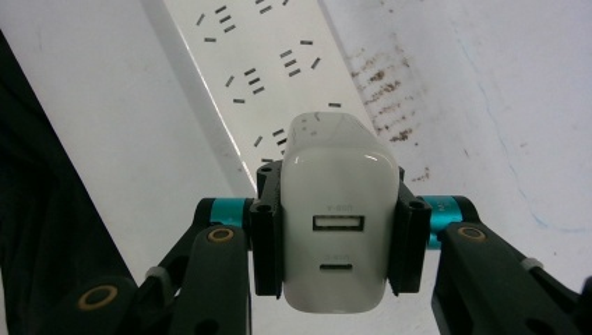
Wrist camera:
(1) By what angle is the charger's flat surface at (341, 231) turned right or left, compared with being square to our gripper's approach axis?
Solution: left by 1 degree
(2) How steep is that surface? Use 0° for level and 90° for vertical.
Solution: 10 degrees
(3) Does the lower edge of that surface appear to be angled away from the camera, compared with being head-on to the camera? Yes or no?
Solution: yes
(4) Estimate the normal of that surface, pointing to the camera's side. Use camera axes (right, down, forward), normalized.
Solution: x=-0.01, y=0.29, z=-0.96
